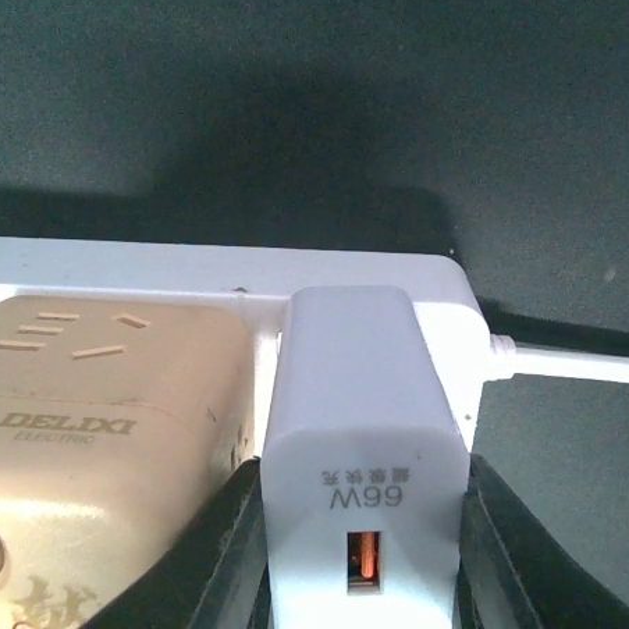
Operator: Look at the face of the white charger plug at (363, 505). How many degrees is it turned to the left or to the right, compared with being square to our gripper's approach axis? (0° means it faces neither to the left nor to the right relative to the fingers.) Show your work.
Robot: Normal (right, down, forward): [0.03, 0.34, -0.94]
Fingers: [0.07, -0.47, 0.88]
Result: right by 6 deg
